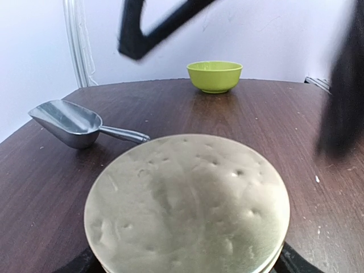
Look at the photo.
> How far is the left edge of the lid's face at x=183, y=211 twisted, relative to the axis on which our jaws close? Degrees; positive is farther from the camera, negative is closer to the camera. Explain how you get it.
Normal (right, down, forward): (-0.07, -0.82, -0.56)
Line between the fingertips: (1.00, 0.00, -0.04)
Result: 3
